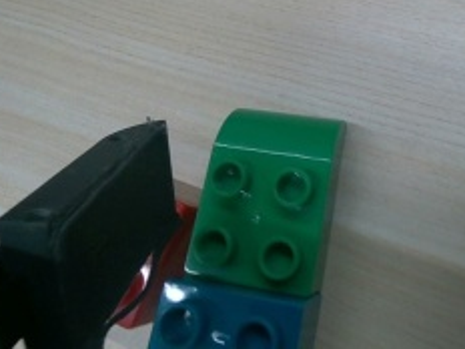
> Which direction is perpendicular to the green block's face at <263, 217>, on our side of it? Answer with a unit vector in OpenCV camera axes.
x=-0.24, y=-0.24, z=-0.94
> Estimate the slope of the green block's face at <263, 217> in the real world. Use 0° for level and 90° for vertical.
6 deg
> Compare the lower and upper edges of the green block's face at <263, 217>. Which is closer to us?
lower
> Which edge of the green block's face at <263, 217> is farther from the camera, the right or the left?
left
